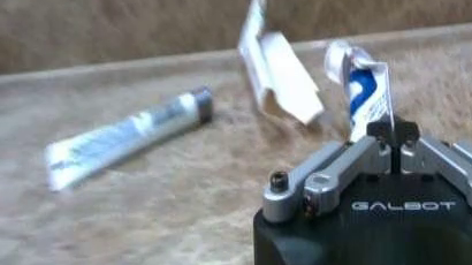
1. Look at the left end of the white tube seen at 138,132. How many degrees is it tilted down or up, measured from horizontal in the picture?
down by 25 degrees
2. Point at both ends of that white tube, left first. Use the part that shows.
47,174 and 211,97
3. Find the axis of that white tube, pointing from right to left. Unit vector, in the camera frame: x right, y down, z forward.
x=-0.91, y=0.35, z=-0.22
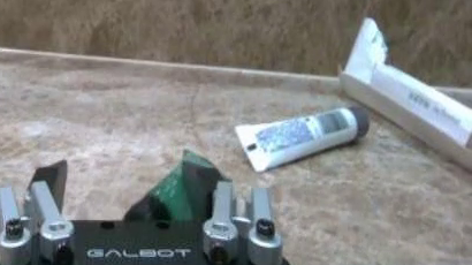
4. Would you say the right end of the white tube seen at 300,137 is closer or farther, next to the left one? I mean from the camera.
farther
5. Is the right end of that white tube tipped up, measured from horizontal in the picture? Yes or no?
yes
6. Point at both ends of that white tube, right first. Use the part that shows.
368,119 and 239,153
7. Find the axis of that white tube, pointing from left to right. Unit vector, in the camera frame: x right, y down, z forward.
x=0.85, y=-0.18, z=0.50
